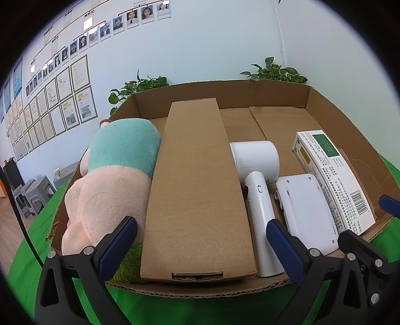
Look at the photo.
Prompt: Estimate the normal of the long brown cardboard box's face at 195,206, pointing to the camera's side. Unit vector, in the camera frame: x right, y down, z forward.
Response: (-0.06, -0.69, -0.72)

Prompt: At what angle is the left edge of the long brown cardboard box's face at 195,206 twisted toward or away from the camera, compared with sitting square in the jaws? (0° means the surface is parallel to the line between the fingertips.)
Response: 4° away.

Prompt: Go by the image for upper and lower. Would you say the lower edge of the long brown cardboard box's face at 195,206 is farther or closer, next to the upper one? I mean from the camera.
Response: Closer.

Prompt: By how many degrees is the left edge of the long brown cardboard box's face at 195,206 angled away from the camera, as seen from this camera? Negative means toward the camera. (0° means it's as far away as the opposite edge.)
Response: 5

